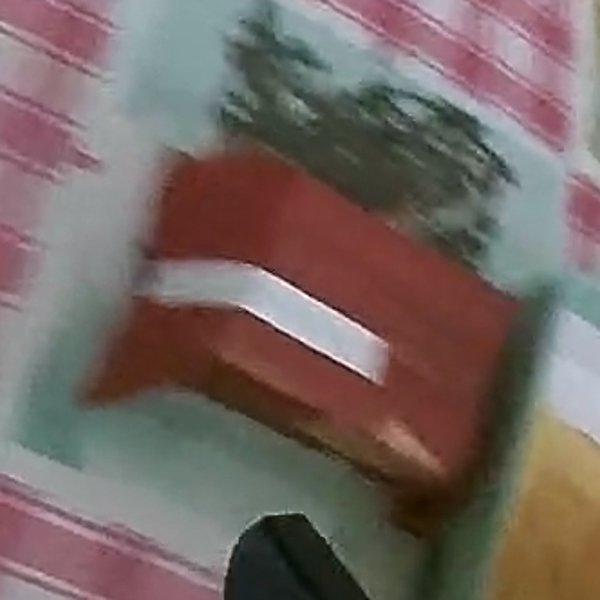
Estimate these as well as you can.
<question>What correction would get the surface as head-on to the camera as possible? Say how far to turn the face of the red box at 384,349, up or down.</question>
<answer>Turn it down by 12°</answer>
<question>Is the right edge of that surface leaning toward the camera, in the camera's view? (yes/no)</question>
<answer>No</answer>
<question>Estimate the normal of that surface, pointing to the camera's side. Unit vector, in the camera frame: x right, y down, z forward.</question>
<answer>(0.57, -0.20, -0.80)</answer>
